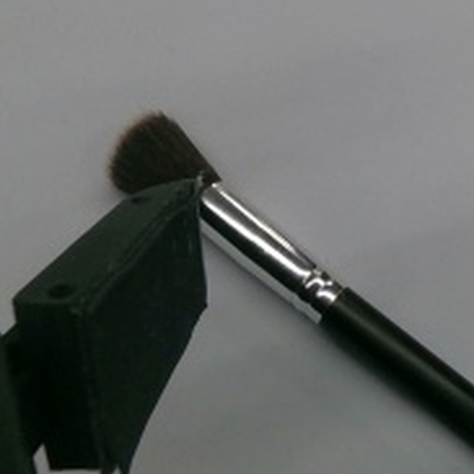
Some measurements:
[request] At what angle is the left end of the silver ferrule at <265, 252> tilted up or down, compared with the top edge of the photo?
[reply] up by 40°
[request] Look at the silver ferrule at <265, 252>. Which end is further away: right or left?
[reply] left
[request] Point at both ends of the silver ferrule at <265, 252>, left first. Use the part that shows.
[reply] <199, 197> and <331, 306>
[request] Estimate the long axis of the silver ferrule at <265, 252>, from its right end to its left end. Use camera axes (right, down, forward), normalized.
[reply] [-0.72, -0.61, 0.33]
